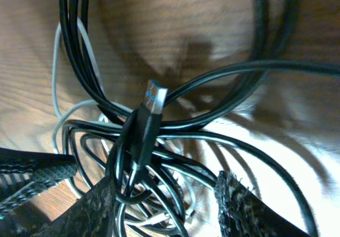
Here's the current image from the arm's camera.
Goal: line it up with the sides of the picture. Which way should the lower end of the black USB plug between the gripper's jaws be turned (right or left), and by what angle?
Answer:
Turn it 14° right.
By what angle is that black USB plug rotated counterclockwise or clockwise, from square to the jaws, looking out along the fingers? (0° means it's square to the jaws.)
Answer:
14° clockwise.
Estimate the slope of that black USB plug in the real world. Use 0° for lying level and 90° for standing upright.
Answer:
11°.
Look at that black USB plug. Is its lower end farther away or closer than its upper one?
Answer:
Farther away.
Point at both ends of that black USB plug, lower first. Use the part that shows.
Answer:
(137, 169) and (158, 82)
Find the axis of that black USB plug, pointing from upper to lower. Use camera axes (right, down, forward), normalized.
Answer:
x=-0.26, y=0.91, z=0.34
